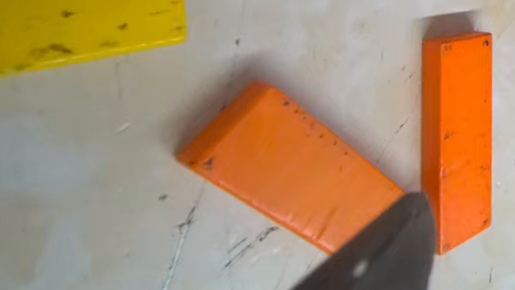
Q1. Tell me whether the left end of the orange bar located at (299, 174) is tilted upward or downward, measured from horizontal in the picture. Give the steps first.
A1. Ends: left (219, 113); right (374, 231)
Result: up

